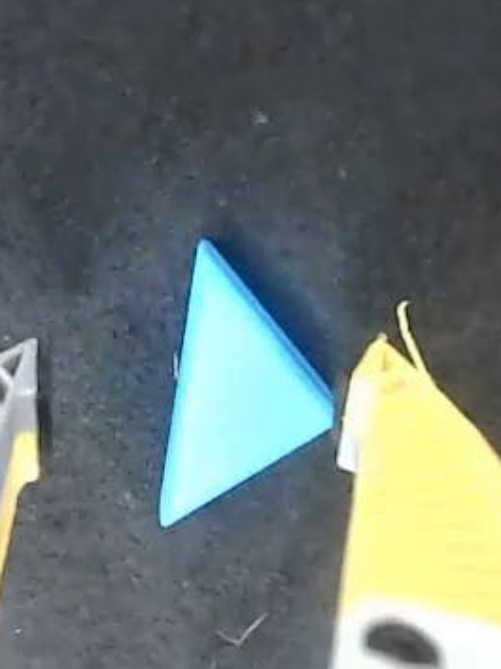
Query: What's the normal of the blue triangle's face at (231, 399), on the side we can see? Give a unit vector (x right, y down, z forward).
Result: [0.15, 0.49, -0.86]
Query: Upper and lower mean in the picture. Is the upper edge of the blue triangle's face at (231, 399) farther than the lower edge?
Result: No.
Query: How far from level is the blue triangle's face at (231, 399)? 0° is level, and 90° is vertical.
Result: 2 degrees.
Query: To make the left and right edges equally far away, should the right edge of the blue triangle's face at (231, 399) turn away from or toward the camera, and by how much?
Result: Turn it toward the camera by 9 degrees.
